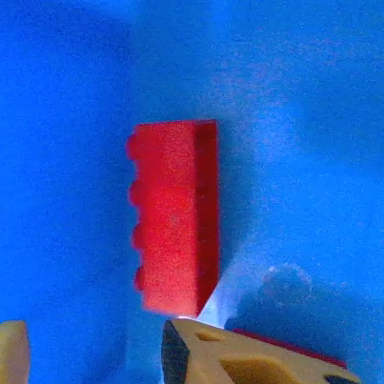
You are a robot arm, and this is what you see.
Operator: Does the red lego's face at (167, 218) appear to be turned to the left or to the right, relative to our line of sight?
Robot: To the left
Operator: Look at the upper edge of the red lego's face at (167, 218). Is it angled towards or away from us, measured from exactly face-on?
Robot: Towards us
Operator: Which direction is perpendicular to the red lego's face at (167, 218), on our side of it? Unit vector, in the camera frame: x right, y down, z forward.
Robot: x=-0.30, y=0.14, z=-0.94
